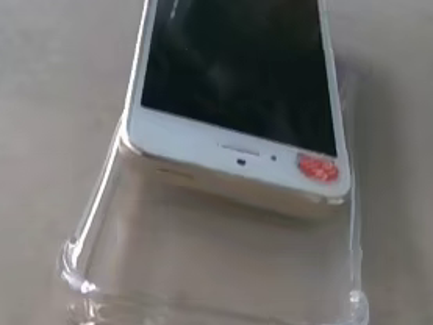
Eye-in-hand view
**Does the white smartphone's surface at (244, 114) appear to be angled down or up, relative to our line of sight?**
up

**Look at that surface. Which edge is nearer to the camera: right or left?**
left

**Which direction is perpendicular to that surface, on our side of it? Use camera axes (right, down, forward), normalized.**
(0.25, -0.75, -0.61)

